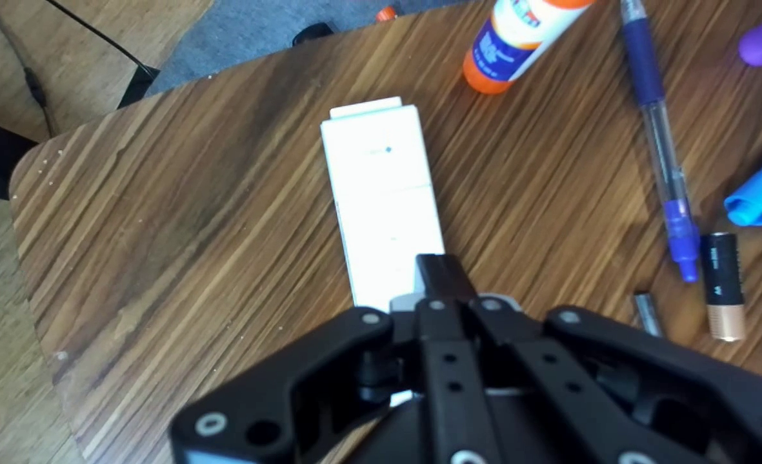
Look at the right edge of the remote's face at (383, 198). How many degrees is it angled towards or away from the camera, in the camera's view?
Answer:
4 degrees away from the camera
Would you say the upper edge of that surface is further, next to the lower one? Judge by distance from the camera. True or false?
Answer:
true
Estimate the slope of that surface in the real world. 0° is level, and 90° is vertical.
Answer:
2 degrees
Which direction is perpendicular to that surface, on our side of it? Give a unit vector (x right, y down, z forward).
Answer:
(0.07, -0.07, -0.99)
